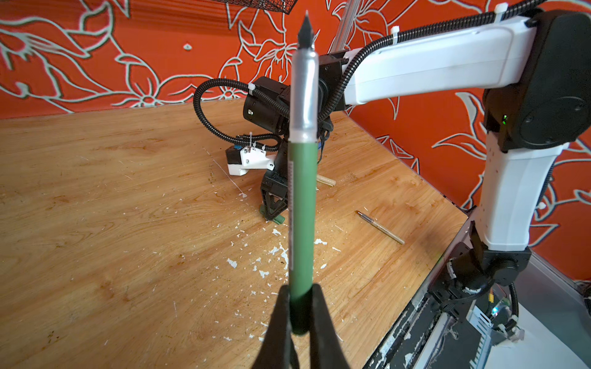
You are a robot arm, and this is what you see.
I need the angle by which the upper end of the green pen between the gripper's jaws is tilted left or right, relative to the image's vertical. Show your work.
Ends: upper <306, 12>; lower <300, 334>
Result: Right by 1 degree

